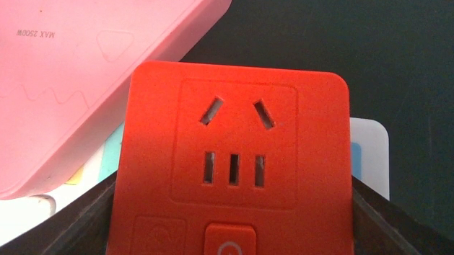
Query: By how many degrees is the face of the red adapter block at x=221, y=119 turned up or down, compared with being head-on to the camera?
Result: up by 5°
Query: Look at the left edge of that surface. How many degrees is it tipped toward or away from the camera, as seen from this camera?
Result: toward the camera by 1°
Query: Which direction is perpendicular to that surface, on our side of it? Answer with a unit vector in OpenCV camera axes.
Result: x=0.04, y=-0.07, z=-1.00
